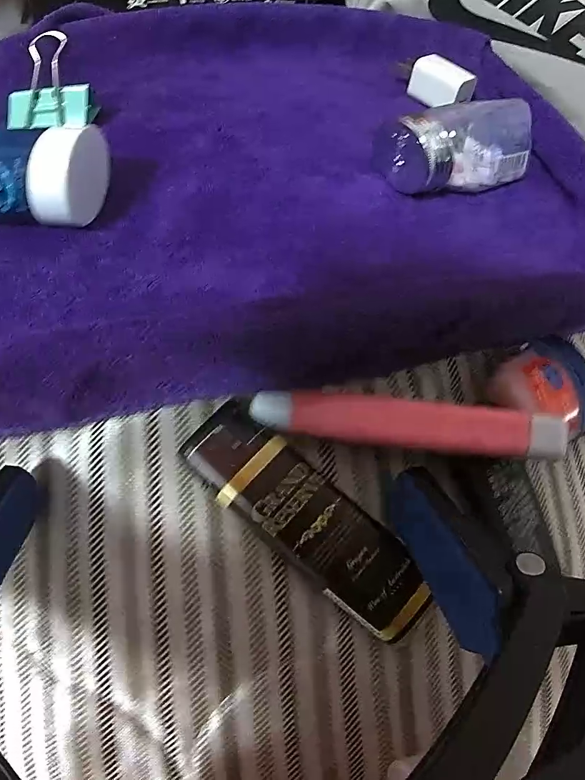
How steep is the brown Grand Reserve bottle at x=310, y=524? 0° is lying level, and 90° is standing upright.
0 degrees
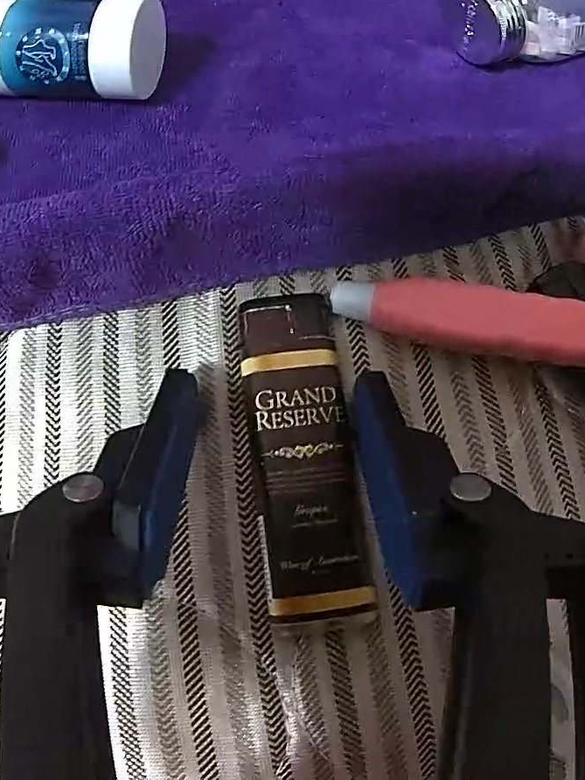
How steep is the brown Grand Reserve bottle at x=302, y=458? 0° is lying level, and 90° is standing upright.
0 degrees
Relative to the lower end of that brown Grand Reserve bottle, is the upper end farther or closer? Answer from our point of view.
Farther
